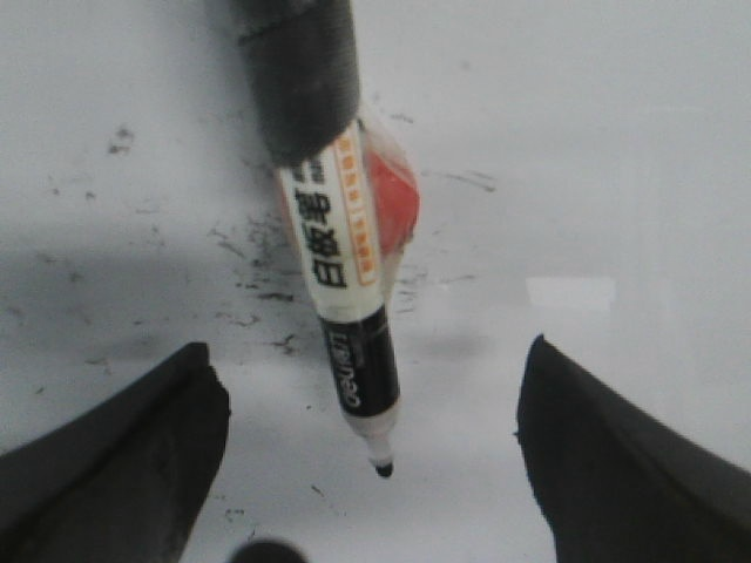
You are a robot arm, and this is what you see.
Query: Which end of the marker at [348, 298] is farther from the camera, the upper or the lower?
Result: lower
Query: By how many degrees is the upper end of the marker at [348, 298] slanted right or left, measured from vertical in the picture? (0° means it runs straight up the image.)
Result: left by 11°
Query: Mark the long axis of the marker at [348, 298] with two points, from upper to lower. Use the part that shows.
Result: [314, 127] and [383, 477]
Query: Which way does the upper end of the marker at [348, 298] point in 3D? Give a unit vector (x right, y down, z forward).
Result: (-0.13, -0.81, -0.58)
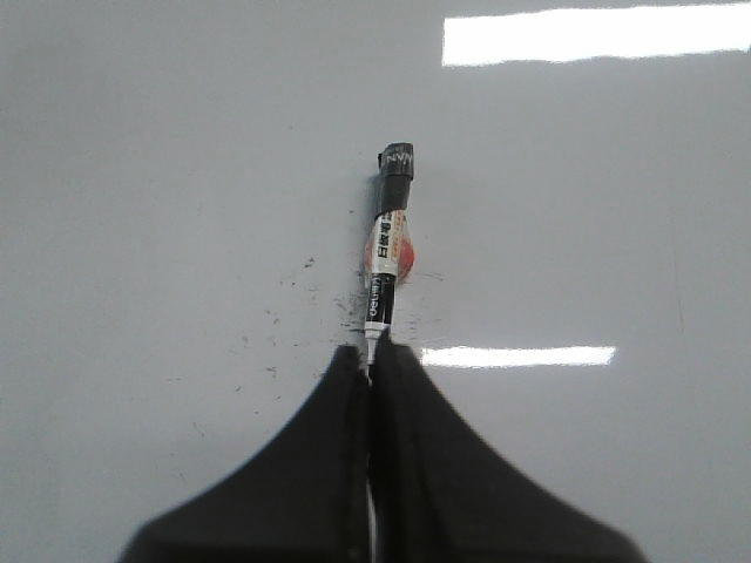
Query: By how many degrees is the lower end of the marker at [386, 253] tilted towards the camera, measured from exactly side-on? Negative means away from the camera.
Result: 7
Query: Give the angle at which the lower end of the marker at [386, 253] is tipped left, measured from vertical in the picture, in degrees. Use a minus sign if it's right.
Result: 6
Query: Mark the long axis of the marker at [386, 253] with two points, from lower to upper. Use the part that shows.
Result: [373, 364] and [399, 142]
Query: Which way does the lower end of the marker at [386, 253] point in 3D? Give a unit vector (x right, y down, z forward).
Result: (-0.11, 0.99, -0.07)
